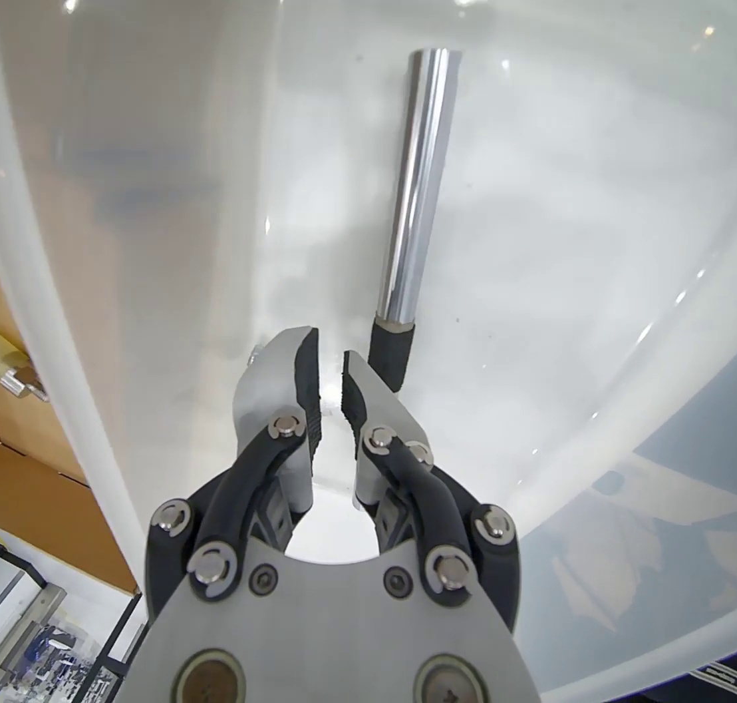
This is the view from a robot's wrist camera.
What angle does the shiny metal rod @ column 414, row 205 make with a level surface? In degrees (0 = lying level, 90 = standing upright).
2°
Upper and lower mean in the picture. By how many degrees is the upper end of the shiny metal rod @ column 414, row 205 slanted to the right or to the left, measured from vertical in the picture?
10° to the right
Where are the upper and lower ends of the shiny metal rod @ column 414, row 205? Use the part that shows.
column 440, row 48 and column 393, row 324
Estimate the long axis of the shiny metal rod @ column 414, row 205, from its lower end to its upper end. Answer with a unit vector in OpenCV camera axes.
x=0.13, y=-0.87, z=-0.47
